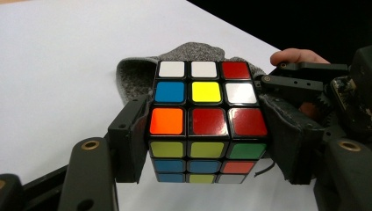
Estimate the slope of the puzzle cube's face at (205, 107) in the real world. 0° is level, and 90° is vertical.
15 degrees

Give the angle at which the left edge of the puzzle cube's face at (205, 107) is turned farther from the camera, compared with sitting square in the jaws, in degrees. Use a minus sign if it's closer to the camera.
-1

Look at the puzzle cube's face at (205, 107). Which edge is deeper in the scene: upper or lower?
the upper edge

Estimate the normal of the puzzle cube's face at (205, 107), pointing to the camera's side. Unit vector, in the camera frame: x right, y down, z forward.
[0.02, -0.61, -0.80]

